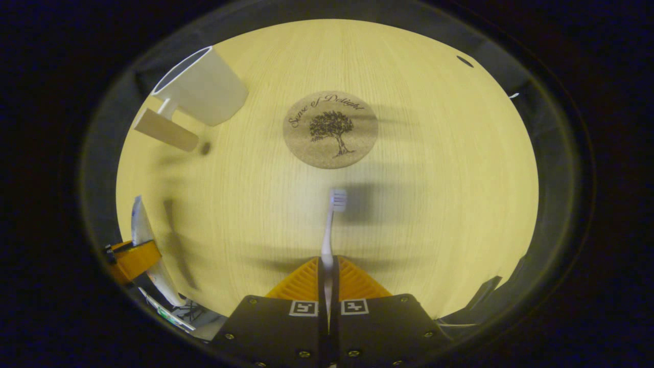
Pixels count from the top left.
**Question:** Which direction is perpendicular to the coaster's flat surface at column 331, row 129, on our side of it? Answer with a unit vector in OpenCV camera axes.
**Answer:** (-0.06, -0.07, -1.00)

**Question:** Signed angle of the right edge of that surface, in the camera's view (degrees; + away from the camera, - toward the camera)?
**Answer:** -2

